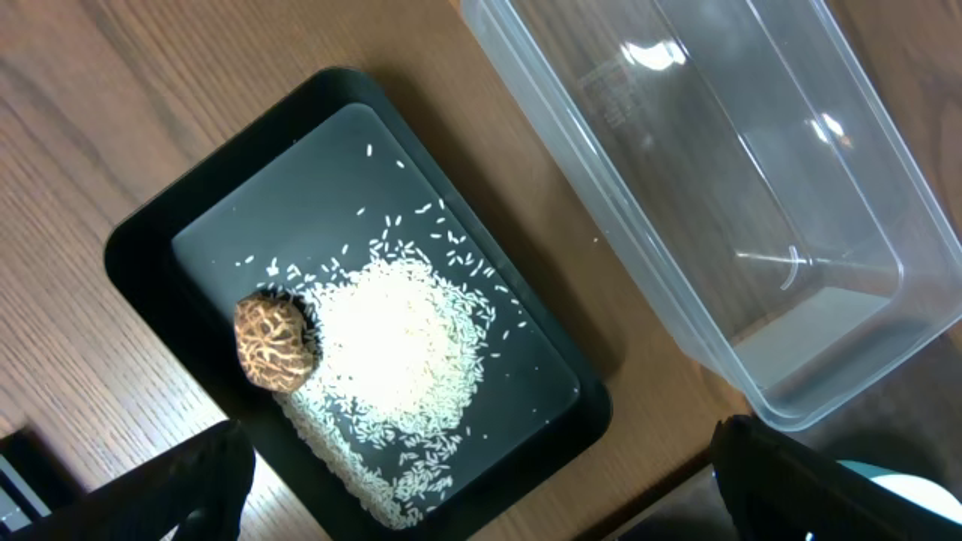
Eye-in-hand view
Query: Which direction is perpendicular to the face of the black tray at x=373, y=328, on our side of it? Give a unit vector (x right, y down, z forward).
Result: [0.06, 0.07, -1.00]
